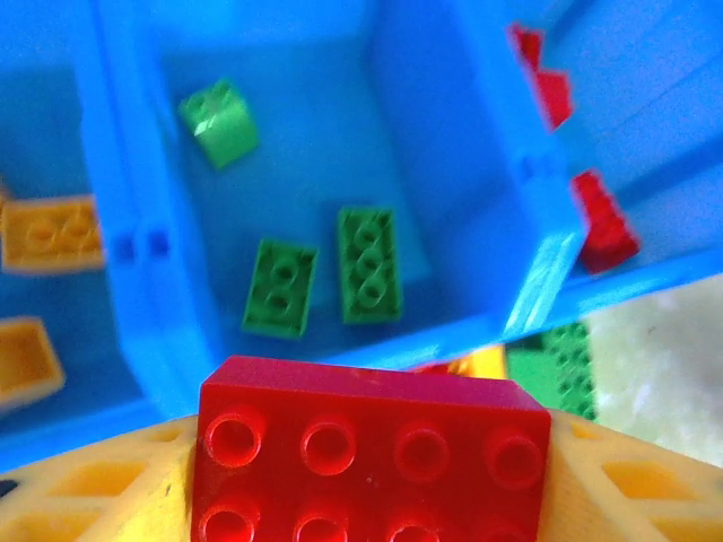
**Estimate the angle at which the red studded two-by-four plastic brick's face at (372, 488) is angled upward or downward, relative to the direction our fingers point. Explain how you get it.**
Normal (right, down, forward): (0.04, 0.01, -1.00)
Fingers: (0.02, -0.49, 0.87)
Result: upward by 29°

